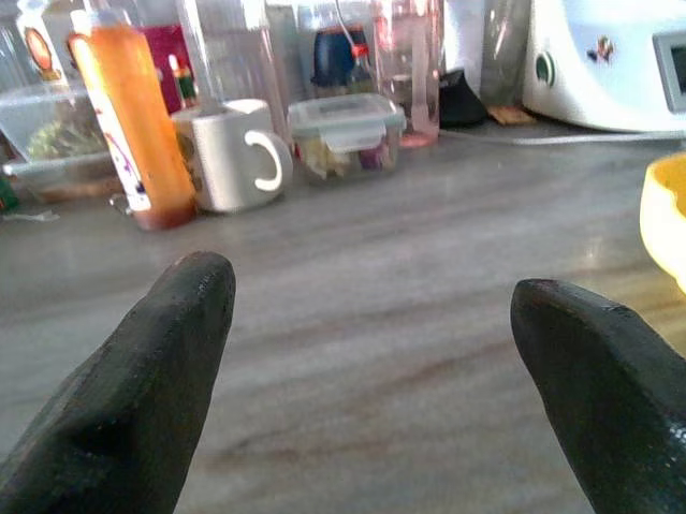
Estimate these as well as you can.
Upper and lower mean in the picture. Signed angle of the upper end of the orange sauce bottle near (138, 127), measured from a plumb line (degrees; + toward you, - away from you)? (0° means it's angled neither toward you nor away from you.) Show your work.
Ends: upper (98, 8); lower (171, 227)
Axis, lower to upper (right, down, forward): (-0.14, -0.89, -0.44)
Up: (-0.11, -0.87, -0.48)
Result: -3
